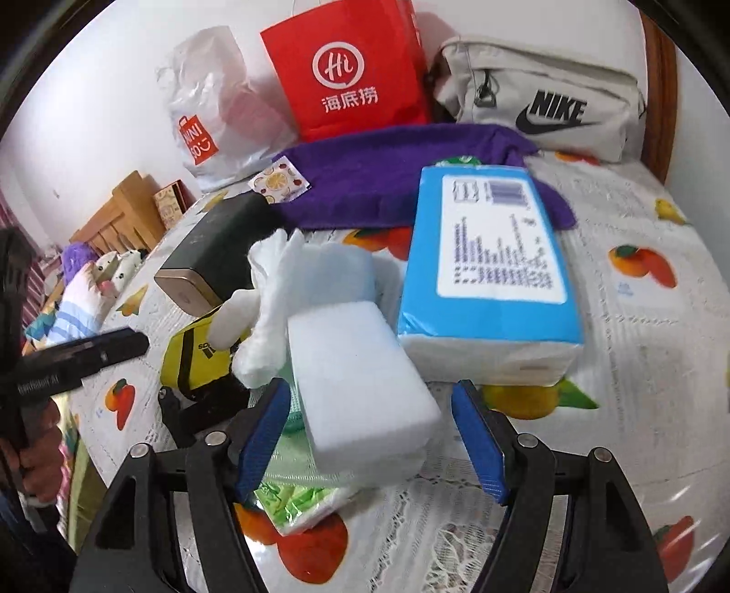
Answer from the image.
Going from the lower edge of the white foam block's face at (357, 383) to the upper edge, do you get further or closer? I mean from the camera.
further

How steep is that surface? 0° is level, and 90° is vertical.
17°

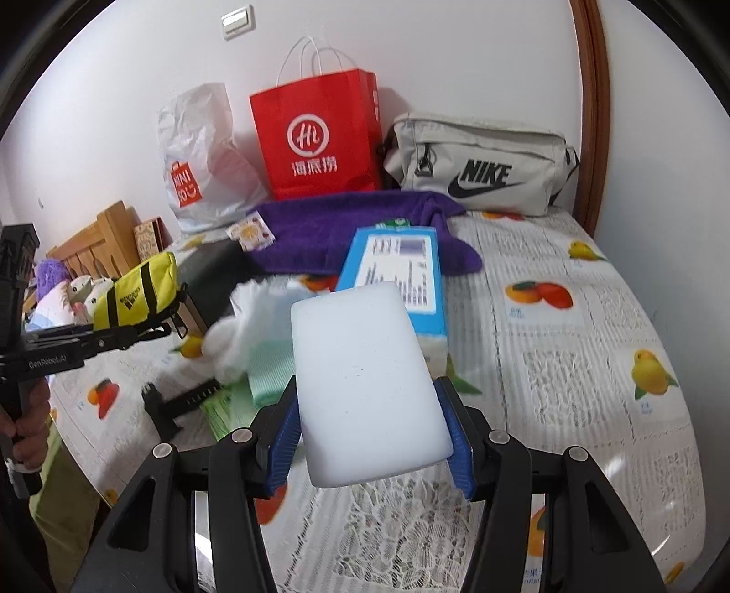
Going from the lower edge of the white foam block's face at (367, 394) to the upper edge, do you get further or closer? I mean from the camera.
further

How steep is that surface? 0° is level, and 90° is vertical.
11°

